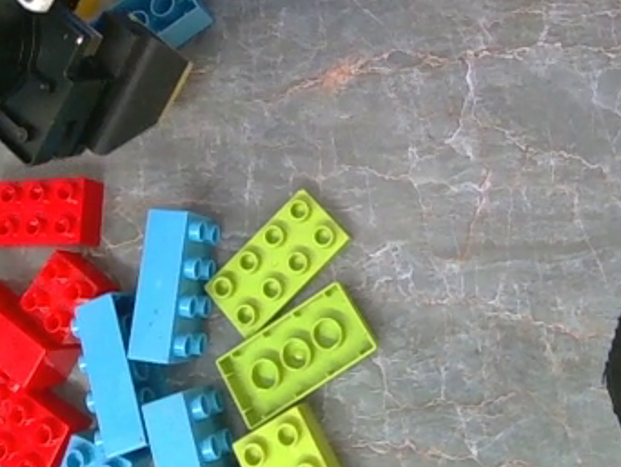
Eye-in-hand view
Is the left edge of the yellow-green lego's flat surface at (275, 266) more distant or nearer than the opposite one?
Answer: More distant.
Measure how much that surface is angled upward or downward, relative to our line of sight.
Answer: 5 degrees upward.
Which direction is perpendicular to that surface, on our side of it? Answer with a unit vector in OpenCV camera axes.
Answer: [-0.24, -0.12, -0.96]
